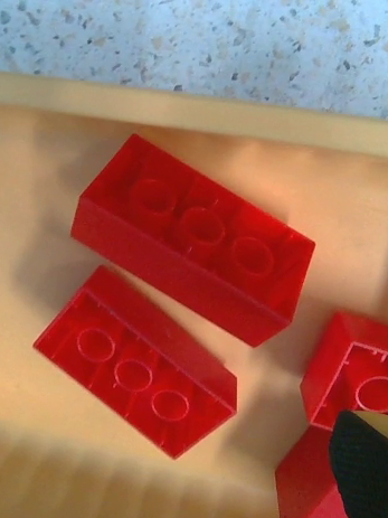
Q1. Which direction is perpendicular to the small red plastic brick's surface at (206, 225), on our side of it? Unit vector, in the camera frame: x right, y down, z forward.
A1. (0.37, -0.51, -0.78)

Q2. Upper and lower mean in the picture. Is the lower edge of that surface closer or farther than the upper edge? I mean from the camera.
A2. closer

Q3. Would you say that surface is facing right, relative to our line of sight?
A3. yes

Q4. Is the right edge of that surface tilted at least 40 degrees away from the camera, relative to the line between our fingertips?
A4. no

